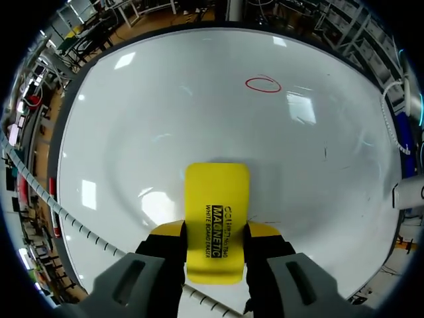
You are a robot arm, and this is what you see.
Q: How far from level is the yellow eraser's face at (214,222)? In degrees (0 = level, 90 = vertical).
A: 3°
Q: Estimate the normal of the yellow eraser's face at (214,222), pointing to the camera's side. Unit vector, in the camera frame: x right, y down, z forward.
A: (-0.02, -0.16, -0.99)
